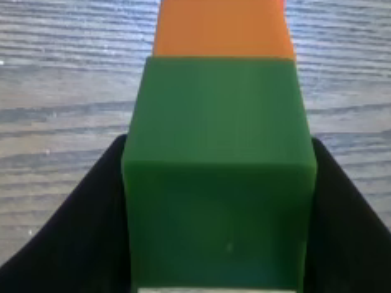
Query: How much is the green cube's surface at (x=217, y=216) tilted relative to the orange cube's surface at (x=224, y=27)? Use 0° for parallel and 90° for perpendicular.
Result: 69°
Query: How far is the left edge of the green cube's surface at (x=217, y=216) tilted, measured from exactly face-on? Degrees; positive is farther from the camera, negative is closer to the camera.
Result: 2
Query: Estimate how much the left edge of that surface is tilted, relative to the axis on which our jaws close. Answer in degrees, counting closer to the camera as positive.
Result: -1
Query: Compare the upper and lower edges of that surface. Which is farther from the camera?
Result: the lower edge
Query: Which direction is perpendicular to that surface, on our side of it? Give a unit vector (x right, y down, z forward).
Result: (-0.07, 0.45, -0.89)
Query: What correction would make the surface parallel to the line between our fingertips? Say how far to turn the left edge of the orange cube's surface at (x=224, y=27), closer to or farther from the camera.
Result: turn it closer to the camera by 1°
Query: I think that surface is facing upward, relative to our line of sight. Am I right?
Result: yes
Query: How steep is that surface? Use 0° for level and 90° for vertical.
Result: 83°
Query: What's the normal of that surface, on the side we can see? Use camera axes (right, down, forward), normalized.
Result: (-0.03, -0.67, -0.74)
